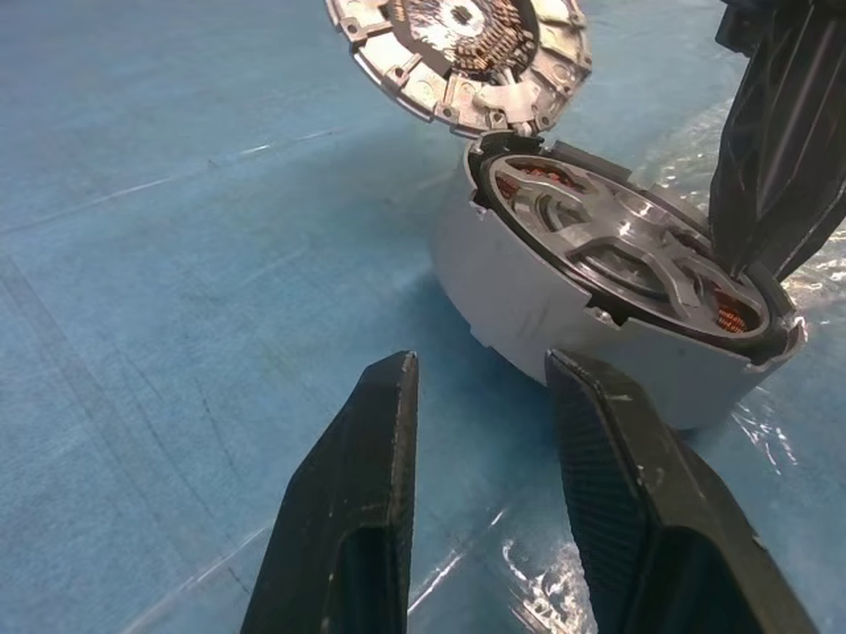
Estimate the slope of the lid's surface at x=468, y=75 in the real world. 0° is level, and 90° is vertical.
34°
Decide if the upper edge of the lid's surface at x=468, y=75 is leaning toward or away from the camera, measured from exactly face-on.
Away
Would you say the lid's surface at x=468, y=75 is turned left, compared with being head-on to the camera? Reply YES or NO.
NO
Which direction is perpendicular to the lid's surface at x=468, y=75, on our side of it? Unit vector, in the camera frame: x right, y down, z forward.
(0.35, -0.21, -0.91)
